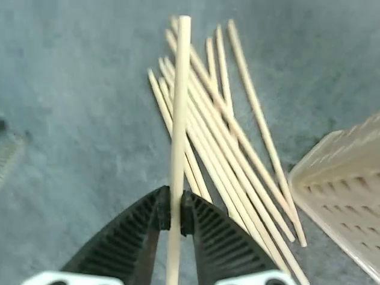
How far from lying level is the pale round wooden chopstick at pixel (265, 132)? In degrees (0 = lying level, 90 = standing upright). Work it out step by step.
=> Ends: upper (227, 21); lower (305, 246)
Axis, lower to upper (right, down, forward): x=-0.26, y=-0.94, z=0.24
Up: x=-0.02, y=-0.23, z=-0.97
Result: 0°
